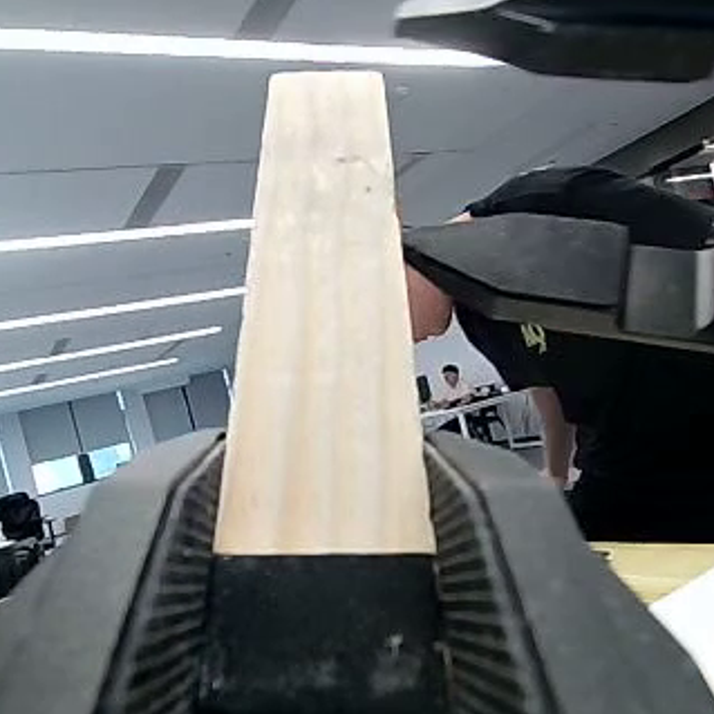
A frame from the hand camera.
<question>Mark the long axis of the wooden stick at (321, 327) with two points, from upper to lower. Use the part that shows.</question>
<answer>(322, 72) and (321, 554)</answer>
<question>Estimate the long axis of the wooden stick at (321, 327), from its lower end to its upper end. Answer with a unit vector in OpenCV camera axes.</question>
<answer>x=-0.03, y=-0.76, z=0.65</answer>
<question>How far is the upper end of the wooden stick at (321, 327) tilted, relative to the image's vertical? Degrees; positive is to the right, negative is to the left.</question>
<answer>0</answer>
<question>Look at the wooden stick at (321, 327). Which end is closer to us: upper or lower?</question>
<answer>the lower end</answer>
